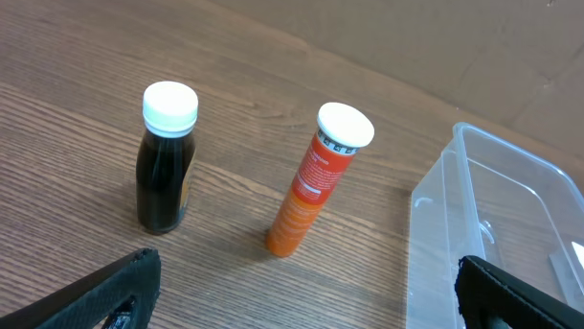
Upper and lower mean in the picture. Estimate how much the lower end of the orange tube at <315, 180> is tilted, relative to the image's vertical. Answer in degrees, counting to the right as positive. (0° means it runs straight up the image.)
-29
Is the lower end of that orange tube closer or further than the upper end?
Further
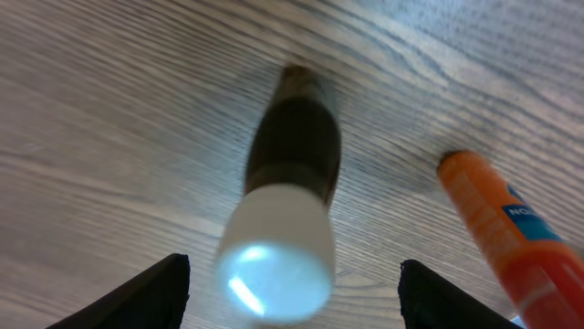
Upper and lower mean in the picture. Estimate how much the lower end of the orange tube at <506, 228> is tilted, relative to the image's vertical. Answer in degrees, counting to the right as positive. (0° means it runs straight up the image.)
36
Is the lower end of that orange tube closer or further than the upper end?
Closer
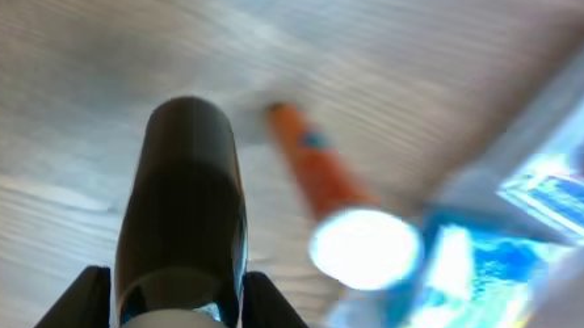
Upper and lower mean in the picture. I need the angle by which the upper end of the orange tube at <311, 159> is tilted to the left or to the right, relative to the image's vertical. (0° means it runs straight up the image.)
32 degrees left
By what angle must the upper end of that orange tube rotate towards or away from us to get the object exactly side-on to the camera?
Turn it 61 degrees towards us
